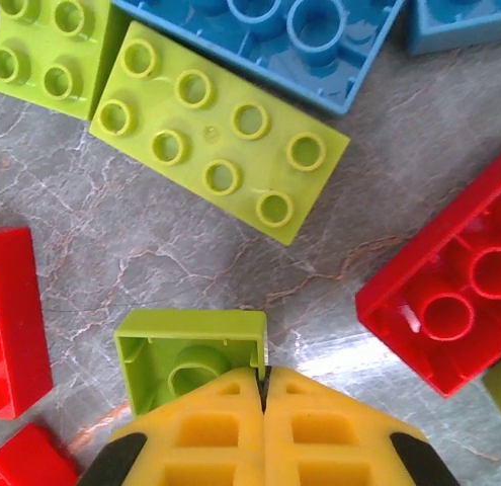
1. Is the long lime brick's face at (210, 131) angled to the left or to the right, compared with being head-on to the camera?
Left.
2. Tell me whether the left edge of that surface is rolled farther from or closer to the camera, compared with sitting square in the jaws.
Farther.
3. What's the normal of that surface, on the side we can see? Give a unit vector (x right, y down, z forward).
(-0.21, 0.21, -0.95)
